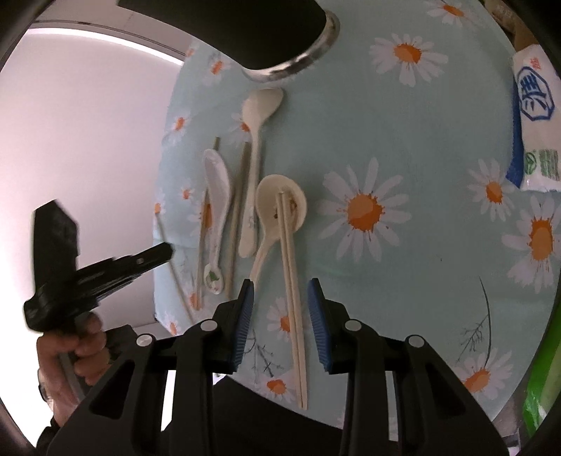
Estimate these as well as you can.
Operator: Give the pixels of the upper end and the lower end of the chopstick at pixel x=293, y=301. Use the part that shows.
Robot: x=281, y=190 and x=304, y=409
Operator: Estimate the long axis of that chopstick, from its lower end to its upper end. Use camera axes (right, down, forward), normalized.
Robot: x=-0.11, y=-0.99, z=0.01
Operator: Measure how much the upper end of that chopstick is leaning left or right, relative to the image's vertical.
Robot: 6° left
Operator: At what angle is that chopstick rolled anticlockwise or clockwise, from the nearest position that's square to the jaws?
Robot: 7° anticlockwise
